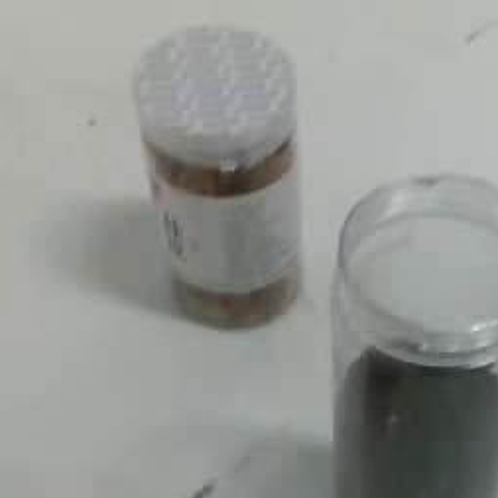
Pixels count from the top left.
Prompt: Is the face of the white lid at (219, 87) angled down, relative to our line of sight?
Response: no

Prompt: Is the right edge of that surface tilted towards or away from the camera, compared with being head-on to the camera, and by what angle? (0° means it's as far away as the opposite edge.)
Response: 5° towards the camera

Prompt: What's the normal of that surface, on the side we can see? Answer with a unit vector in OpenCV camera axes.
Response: [-0.05, -0.65, -0.76]

